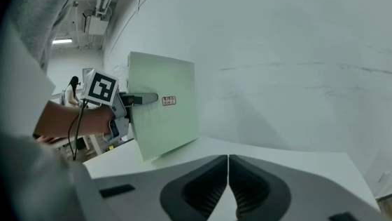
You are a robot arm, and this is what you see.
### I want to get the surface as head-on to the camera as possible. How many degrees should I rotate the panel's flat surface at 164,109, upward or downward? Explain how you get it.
Normal (right, down, forward): x=0.61, y=0.11, z=-0.79
Result: turn it 7° upward

